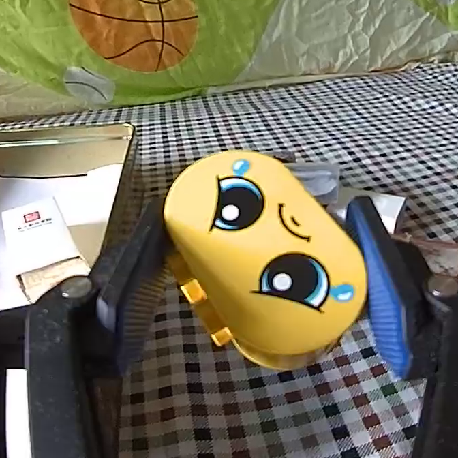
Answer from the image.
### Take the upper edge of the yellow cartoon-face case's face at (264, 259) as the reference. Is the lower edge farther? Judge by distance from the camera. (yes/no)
no

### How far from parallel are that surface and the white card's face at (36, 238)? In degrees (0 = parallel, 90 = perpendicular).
29 deg

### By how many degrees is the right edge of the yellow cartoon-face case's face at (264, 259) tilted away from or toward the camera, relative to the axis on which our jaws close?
toward by 4 deg

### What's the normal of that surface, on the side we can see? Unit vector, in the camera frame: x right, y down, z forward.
x=-0.12, y=-0.42, z=-0.90

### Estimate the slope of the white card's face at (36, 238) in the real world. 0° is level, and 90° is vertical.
2 deg

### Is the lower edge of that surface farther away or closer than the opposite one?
closer

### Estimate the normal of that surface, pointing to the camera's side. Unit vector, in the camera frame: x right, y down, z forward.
x=-0.08, y=-0.81, z=-0.59

